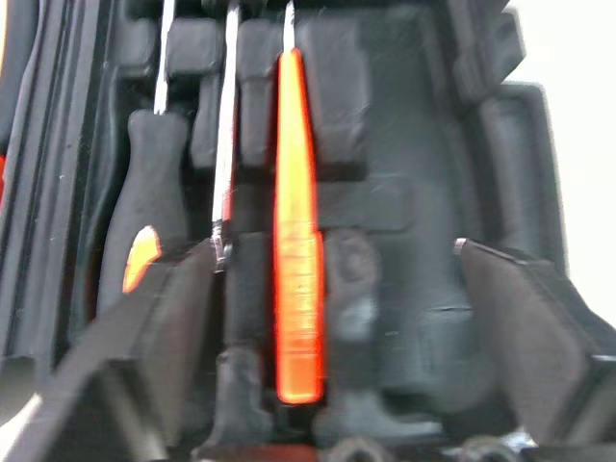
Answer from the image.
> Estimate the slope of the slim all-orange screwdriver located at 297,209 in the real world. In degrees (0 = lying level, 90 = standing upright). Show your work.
Ends: upper 290,2; lower 303,404
Axis, lower to upper (right, down, forward): [-0.04, -0.97, 0.26]
Up: [0.07, -0.25, -0.97]
Result: 1°
